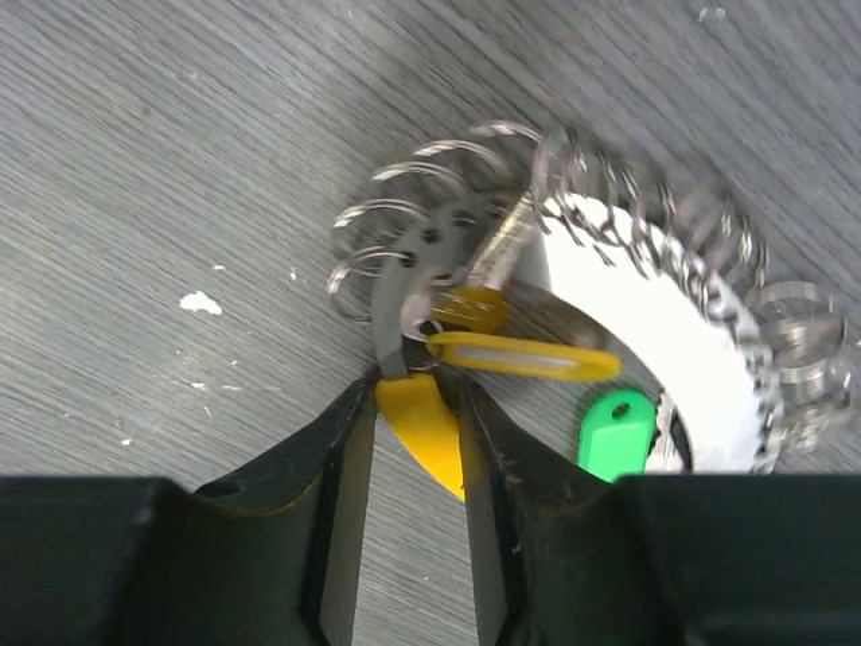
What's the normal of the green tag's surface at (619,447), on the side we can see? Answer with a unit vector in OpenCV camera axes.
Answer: (-0.10, 0.44, -0.89)
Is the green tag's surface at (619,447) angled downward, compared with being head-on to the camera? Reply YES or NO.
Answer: YES
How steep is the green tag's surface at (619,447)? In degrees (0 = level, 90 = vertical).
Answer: 7 degrees.
